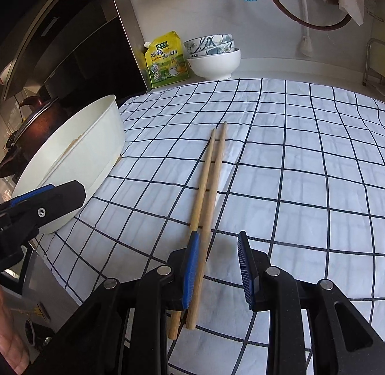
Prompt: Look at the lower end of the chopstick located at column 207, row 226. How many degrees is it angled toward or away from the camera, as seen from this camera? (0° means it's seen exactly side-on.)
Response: 37° toward

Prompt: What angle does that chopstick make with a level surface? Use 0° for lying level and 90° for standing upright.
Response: 0°

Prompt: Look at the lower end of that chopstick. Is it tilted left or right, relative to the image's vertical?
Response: Left

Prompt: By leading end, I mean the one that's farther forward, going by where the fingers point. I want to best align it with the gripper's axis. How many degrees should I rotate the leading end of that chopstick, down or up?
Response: Turn it 41° down

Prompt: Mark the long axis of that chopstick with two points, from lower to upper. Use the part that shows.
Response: column 190, row 329 and column 225, row 121

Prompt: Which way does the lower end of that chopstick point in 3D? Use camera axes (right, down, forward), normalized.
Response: (-0.20, 0.79, -0.58)

